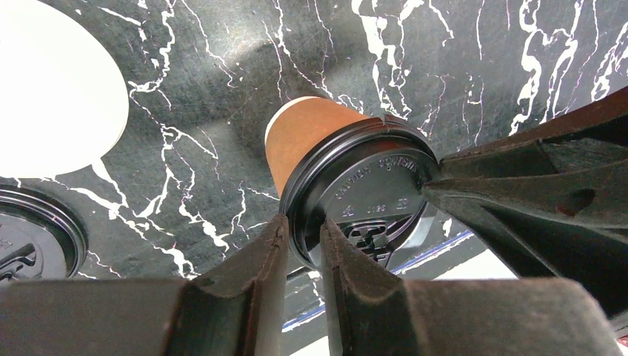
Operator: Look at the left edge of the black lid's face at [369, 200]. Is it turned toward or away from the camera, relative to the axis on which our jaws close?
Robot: Toward
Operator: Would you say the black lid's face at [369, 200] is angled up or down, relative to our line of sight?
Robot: Down
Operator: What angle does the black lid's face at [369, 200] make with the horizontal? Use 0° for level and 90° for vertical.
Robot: 2°
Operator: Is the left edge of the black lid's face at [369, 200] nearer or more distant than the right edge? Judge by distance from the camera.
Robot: Nearer
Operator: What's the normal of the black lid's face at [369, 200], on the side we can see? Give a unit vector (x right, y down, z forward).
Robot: [0.38, 0.52, -0.77]
